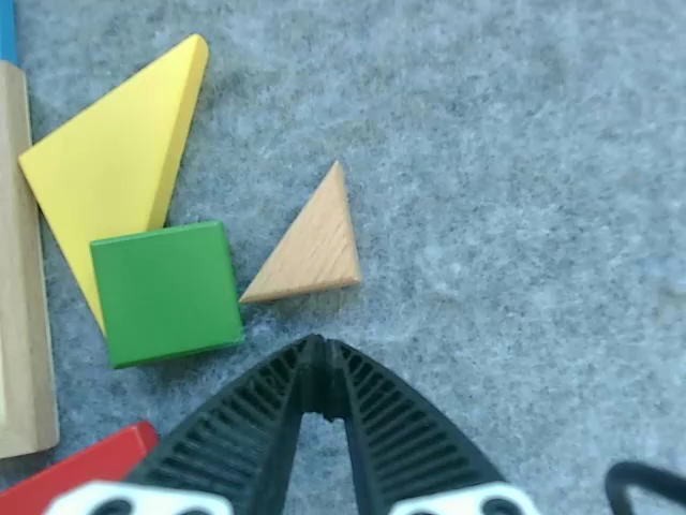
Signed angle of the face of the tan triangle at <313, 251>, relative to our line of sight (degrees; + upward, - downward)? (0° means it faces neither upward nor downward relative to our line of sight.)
9
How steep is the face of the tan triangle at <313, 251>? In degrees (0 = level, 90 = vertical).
1 deg
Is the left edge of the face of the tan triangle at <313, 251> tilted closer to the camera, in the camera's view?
no
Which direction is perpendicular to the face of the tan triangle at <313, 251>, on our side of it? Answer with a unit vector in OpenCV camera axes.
[-0.17, -0.14, -0.98]
